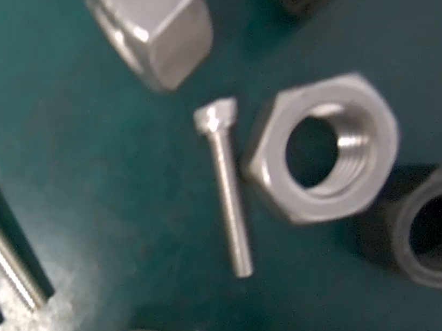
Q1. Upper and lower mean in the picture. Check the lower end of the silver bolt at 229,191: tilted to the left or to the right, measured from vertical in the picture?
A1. Right.

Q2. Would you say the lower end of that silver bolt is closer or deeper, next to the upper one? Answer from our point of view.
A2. Deeper.

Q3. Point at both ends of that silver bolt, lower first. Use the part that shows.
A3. 245,277 and 212,101

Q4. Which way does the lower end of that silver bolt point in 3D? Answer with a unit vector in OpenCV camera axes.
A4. (0.23, 0.97, 0.08)

